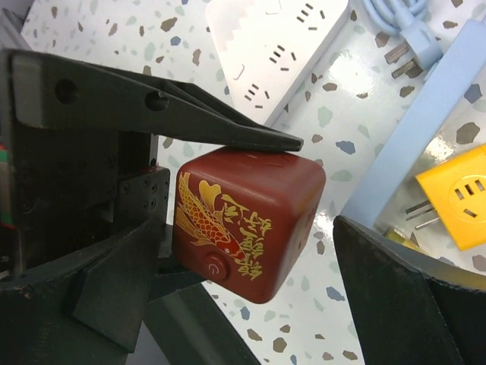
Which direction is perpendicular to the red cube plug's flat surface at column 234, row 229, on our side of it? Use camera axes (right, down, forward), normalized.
x=-0.44, y=0.31, z=-0.84
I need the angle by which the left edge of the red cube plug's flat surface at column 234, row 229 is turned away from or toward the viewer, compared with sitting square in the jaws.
25° away
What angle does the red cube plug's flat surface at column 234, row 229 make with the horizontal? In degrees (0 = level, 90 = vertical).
17°
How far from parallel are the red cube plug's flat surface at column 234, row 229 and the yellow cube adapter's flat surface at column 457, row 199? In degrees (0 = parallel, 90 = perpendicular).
17°
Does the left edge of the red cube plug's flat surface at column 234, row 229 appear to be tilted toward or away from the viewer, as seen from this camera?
away
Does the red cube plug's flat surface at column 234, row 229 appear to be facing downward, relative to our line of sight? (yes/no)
yes
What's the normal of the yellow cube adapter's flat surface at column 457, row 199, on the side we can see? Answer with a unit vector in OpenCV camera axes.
x=-0.46, y=0.02, z=-0.89
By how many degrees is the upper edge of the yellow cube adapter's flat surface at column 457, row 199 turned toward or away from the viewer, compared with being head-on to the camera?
4° toward
